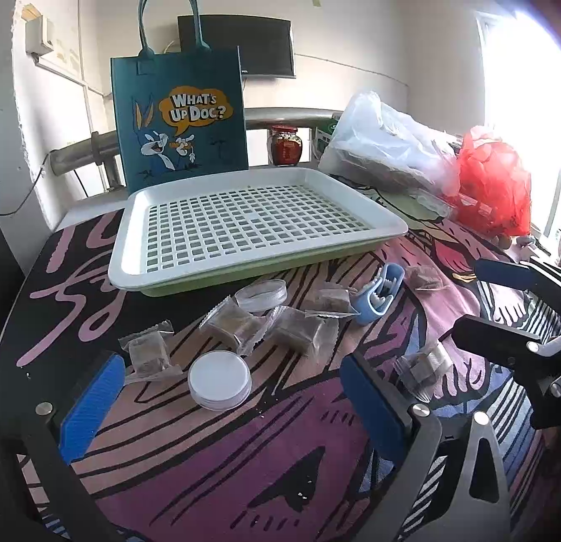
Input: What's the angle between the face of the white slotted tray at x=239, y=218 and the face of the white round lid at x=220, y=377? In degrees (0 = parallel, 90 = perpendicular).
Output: 1 degree.
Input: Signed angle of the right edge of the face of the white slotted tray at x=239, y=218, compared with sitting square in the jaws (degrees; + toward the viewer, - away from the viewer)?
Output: 5
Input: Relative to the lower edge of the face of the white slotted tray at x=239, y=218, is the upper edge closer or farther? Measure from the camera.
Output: Farther.
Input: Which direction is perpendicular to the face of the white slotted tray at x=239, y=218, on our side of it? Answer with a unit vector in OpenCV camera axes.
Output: [0.05, -0.79, -0.61]
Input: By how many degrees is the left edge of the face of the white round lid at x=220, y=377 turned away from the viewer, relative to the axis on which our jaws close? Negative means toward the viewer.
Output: 4
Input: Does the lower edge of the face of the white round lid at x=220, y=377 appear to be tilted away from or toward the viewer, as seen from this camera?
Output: Toward.
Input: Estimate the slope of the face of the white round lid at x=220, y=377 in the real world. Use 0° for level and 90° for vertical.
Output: 1 degree.
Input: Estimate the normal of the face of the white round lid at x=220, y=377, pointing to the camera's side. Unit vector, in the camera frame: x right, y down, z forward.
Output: [0.07, -0.79, -0.61]
